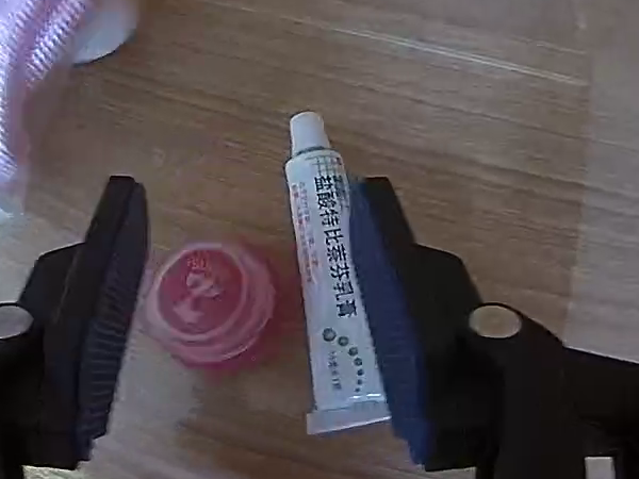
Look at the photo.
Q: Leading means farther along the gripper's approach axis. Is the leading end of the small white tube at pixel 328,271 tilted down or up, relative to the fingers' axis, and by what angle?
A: up by 40°
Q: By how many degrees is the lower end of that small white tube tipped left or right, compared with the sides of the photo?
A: right by 6°
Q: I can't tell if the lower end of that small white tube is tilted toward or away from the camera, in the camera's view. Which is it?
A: toward the camera
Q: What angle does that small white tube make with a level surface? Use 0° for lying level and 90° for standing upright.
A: 3°
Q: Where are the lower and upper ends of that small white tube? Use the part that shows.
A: 345,430 and 309,111
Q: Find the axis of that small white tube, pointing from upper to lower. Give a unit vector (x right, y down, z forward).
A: x=0.11, y=0.95, z=-0.30
